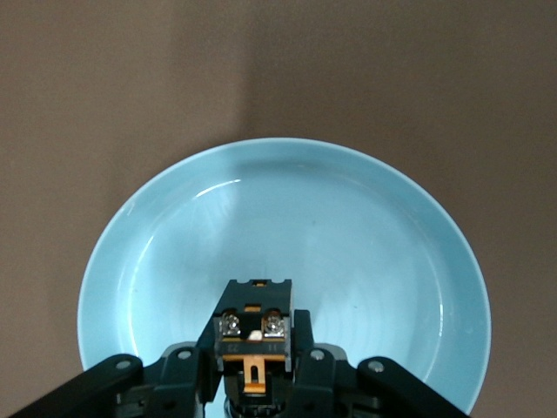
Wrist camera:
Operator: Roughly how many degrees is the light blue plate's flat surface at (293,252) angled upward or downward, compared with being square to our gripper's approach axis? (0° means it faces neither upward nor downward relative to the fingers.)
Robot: 7 degrees downward
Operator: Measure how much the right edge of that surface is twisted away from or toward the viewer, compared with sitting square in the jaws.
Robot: 1 degree toward the viewer
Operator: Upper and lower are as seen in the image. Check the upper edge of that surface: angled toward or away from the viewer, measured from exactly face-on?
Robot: toward the viewer
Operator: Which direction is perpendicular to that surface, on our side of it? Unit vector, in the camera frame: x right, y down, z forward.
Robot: (-0.03, 0.20, -0.98)
